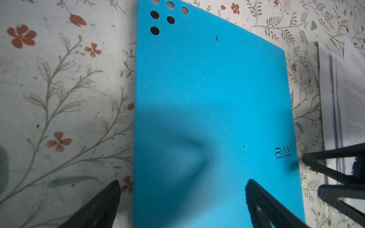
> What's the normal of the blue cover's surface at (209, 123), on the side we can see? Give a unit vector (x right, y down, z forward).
[0.39, -0.11, -0.92]
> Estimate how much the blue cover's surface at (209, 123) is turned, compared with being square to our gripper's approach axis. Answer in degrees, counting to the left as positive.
-26
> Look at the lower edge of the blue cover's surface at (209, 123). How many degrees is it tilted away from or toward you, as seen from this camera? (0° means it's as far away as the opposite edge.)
Toward by 3°.
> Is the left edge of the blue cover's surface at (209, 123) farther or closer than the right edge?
Closer.
